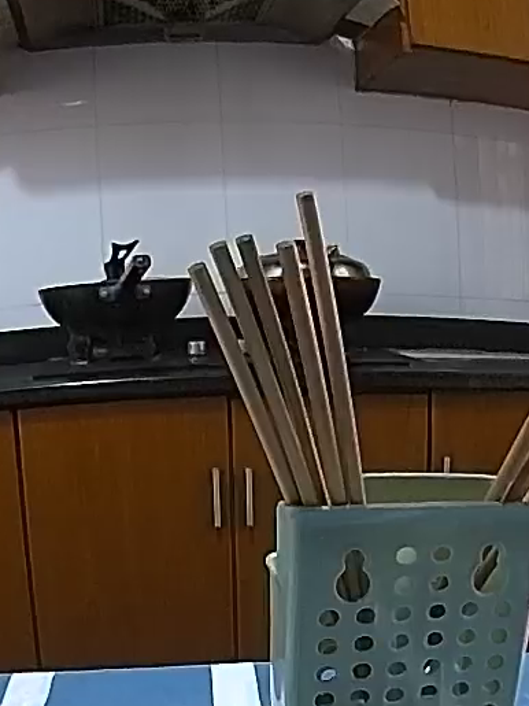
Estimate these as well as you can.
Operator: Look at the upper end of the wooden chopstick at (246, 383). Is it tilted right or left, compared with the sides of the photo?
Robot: Left.
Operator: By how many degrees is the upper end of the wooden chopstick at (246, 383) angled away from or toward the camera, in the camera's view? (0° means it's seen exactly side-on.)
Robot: 28° toward.
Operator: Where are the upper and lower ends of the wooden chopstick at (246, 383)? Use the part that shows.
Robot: (194, 263) and (295, 505)
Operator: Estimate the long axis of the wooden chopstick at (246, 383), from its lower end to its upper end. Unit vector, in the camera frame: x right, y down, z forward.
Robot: (-0.32, -0.84, -0.44)
